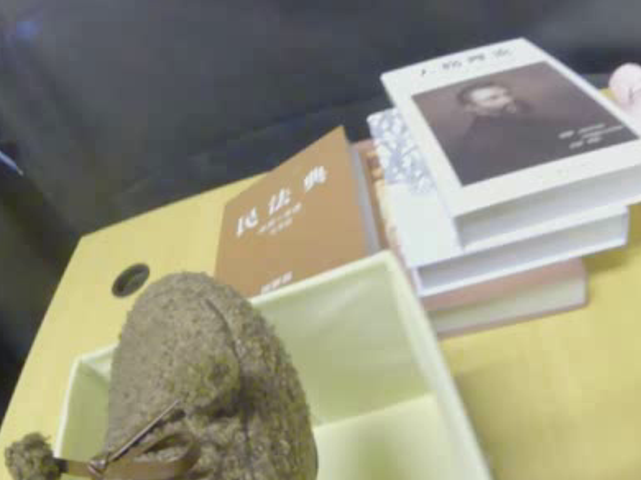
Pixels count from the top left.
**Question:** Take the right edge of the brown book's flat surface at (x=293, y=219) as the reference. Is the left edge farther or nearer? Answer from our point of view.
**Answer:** Farther

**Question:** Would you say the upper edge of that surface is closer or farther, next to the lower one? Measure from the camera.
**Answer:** Farther

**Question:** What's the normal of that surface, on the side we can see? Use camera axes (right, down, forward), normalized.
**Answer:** x=-0.66, y=-0.53, z=-0.53

